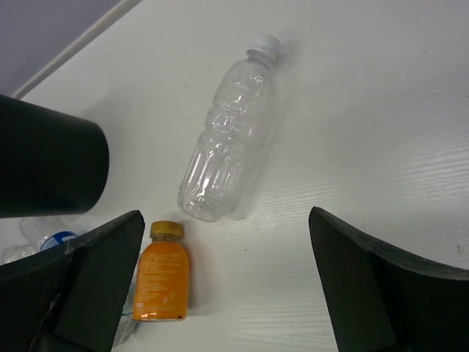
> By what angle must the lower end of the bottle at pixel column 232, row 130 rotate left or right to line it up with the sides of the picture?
turn it right by 19 degrees
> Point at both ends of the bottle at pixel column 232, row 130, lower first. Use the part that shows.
column 201, row 220 and column 265, row 33
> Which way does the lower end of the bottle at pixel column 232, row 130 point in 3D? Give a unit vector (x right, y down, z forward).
x=-0.33, y=0.92, z=0.21
